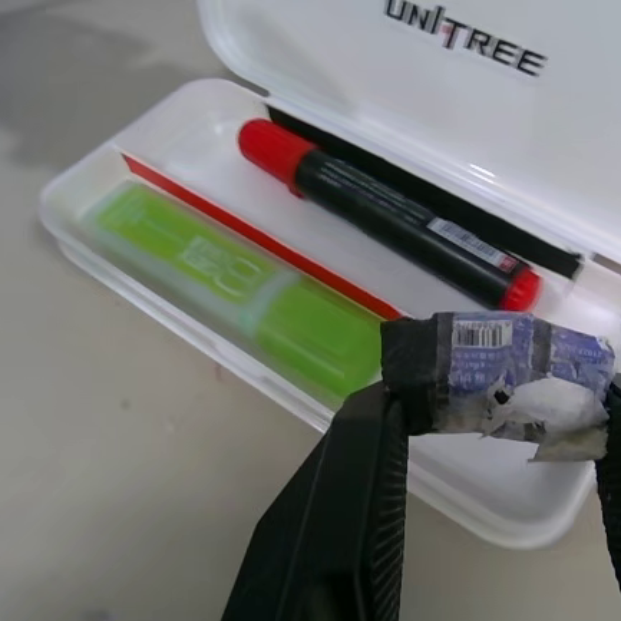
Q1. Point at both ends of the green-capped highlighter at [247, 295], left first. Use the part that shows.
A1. [97, 200] and [374, 377]

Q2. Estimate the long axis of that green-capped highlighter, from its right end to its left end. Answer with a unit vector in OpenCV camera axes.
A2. [-0.73, -0.46, 0.51]

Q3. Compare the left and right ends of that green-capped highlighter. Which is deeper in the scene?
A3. Left.

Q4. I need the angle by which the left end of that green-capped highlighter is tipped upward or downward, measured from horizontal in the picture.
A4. Up by 33 degrees.

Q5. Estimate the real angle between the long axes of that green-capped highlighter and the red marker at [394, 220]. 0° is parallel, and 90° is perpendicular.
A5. 3 degrees.

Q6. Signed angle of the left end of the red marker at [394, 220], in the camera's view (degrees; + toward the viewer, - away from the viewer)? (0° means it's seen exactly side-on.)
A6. -30

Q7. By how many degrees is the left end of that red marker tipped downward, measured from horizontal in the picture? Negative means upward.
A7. -31

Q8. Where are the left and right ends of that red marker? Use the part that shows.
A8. [241, 128] and [533, 303]

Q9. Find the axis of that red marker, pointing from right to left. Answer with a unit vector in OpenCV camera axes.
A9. [-0.71, -0.50, 0.49]

